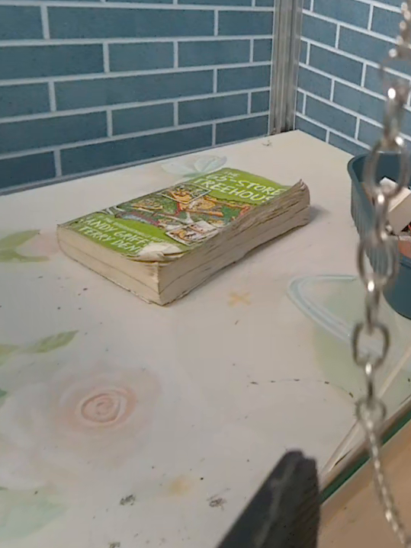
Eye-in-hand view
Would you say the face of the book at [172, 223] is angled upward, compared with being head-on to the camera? yes
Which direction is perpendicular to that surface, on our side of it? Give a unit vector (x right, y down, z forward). (-0.06, -0.85, -0.52)
